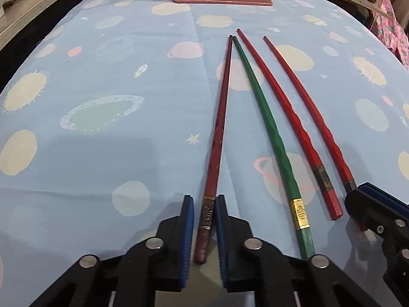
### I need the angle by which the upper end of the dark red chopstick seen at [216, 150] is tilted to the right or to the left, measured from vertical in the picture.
8 deg right

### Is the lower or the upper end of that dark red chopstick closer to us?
lower

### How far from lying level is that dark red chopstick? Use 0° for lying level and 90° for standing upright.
0 deg

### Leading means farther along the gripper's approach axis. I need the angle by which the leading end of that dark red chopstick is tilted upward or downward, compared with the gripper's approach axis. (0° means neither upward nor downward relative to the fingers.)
40 deg up

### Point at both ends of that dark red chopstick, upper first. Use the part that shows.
[230, 35] and [199, 264]

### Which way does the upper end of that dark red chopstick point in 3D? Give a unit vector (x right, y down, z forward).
[0.14, -0.84, 0.53]

